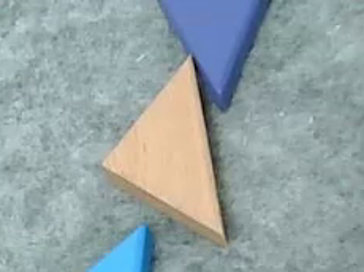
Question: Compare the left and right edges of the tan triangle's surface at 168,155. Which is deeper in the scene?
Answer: left

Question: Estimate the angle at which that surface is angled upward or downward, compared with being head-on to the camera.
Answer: 29 degrees up

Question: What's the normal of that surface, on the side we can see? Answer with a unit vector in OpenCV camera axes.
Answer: x=-0.27, y=-0.48, z=-0.83

